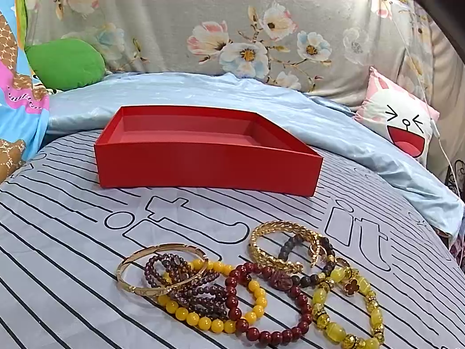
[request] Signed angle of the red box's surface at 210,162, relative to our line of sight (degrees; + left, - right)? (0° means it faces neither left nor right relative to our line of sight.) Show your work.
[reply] Normal (right, down, forward): (0.24, 0.43, -0.87)
Result: -11
